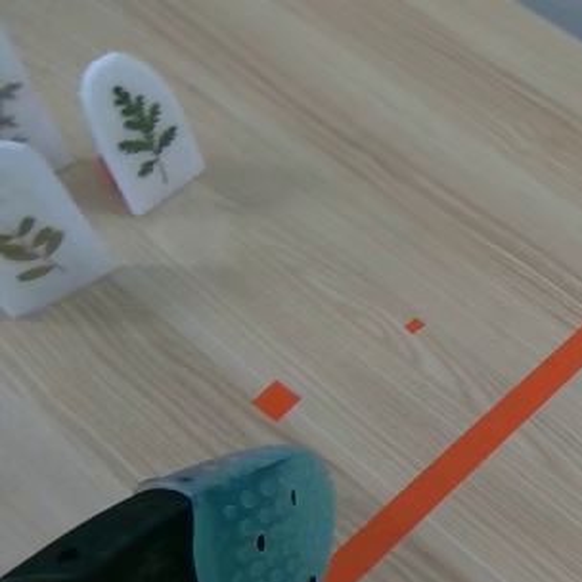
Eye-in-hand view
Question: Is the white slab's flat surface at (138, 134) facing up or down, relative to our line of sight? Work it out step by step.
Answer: Normal (right, down, forward): (0.68, 0.48, -0.55)
Result: Down.

